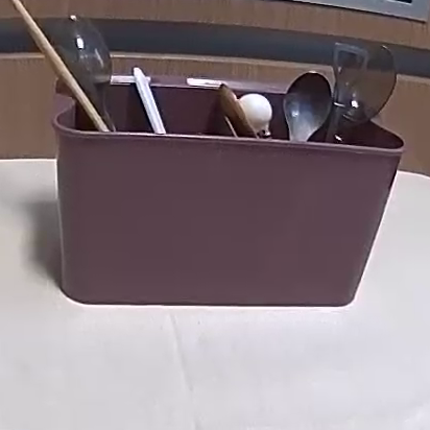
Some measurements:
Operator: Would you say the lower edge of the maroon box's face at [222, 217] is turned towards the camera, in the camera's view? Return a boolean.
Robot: false
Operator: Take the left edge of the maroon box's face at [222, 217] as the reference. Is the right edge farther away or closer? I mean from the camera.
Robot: farther away
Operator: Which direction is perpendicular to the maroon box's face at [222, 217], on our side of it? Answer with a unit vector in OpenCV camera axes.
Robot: x=0.17, y=0.51, z=-0.84
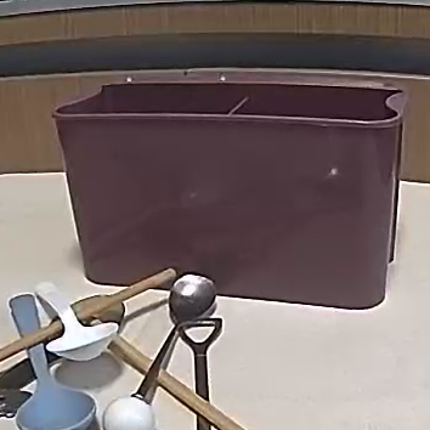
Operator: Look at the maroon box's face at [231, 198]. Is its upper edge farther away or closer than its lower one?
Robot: closer
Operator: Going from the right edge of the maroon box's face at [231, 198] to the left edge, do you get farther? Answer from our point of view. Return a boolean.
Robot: true
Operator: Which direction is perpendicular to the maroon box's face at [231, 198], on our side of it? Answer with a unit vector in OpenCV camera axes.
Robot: x=-0.31, y=0.40, z=-0.87
